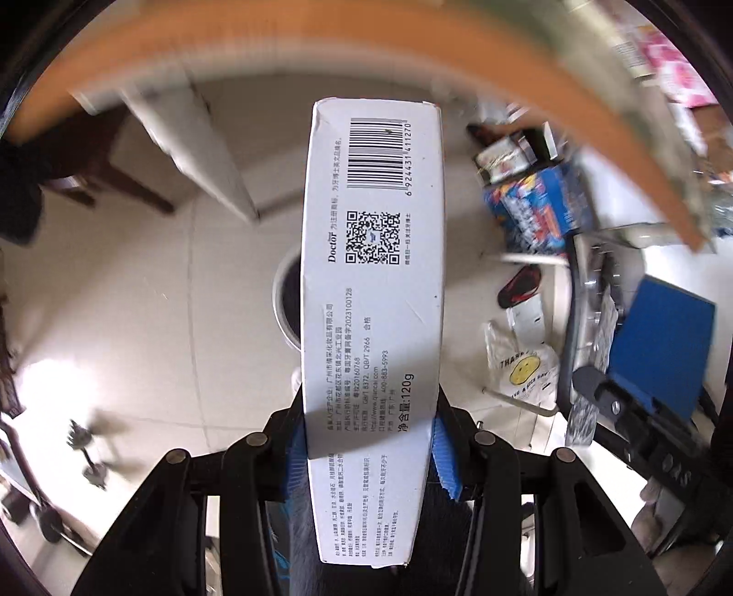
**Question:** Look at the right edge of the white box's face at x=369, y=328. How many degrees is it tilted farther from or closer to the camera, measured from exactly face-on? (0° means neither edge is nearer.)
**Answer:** 0 degrees

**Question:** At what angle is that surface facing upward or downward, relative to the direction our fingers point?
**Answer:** 10 degrees up

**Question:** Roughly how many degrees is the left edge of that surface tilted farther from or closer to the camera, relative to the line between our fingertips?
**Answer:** 0 degrees

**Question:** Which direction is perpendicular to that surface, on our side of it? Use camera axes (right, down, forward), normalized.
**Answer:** [0.00, 0.04, -1.00]

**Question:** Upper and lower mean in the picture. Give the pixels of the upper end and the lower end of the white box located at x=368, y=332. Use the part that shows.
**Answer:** x=372, y=97 and x=364, y=566

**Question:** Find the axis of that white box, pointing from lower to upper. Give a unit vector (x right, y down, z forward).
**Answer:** [0.02, -1.00, -0.04]

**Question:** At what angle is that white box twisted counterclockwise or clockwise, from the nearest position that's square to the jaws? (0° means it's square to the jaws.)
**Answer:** 1 degree CW

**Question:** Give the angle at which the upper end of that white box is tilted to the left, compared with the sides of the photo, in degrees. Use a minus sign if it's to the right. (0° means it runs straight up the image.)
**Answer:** -1

